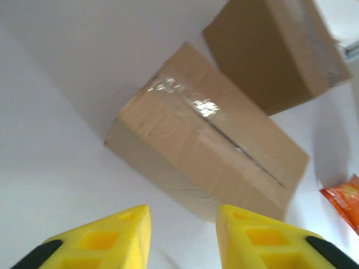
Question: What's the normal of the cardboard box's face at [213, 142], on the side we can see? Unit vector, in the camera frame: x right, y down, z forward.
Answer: x=0.38, y=-0.21, z=-0.90

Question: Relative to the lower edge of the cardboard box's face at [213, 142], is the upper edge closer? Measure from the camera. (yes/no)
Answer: no

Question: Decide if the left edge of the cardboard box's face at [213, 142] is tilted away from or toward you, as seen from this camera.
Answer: toward me

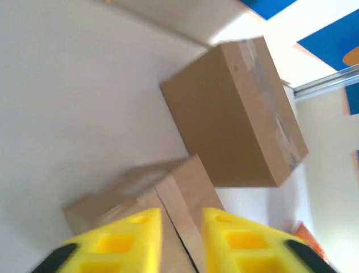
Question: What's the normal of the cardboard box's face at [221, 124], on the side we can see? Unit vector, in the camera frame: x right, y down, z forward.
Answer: x=-0.71, y=0.37, z=-0.61

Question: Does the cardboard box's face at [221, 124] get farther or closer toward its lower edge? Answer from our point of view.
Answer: farther

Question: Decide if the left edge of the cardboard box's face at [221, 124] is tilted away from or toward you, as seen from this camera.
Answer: away from me

